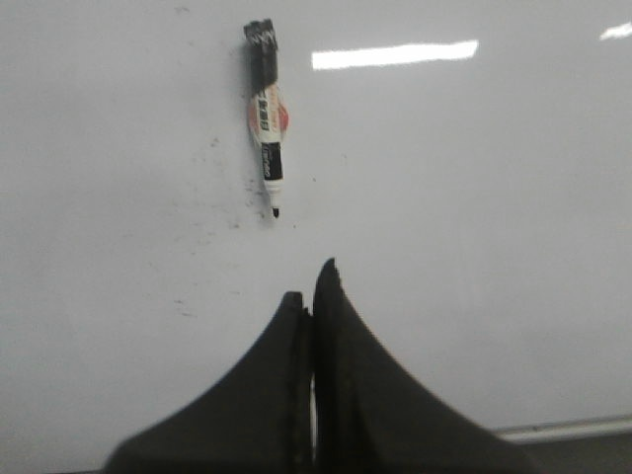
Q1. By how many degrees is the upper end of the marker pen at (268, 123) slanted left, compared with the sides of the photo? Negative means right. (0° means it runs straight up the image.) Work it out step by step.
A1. Ends: upper (259, 19); lower (276, 217)
Result: 5

